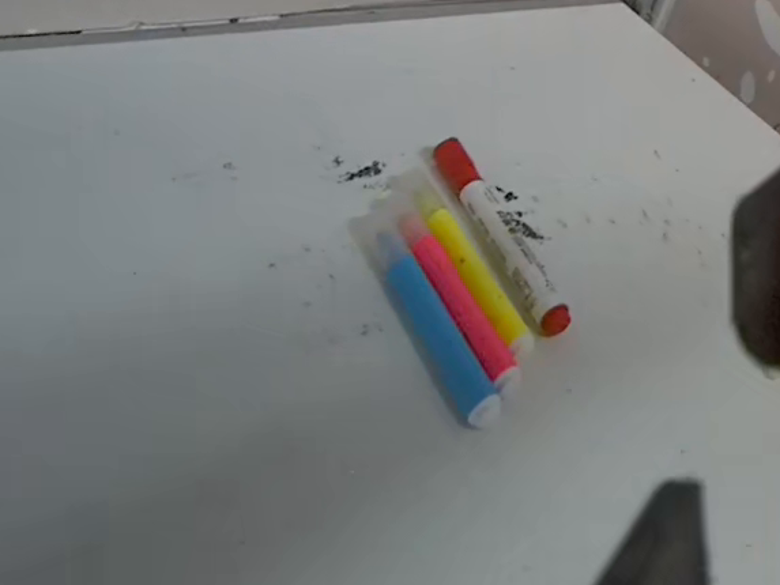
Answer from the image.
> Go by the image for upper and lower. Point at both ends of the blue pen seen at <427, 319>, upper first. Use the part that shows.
<367, 215> and <488, 423>
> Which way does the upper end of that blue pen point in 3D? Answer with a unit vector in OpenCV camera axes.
[-0.39, -0.65, 0.66]
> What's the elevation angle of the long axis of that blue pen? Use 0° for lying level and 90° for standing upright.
2°
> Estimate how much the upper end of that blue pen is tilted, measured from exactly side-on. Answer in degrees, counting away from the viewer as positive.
39
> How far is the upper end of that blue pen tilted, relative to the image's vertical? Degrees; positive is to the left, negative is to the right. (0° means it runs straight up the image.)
30
